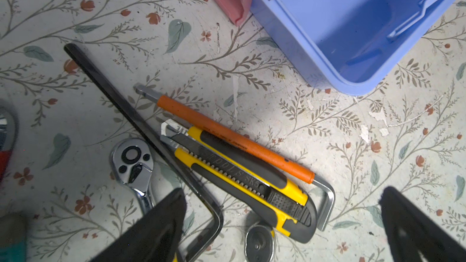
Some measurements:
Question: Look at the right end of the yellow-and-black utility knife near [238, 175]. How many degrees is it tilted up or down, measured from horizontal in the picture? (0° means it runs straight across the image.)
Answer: down by 33 degrees

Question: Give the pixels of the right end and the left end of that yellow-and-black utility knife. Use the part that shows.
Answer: [316, 226] and [161, 124]

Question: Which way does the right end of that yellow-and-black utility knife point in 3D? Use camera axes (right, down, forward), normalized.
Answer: (0.84, 0.54, -0.07)

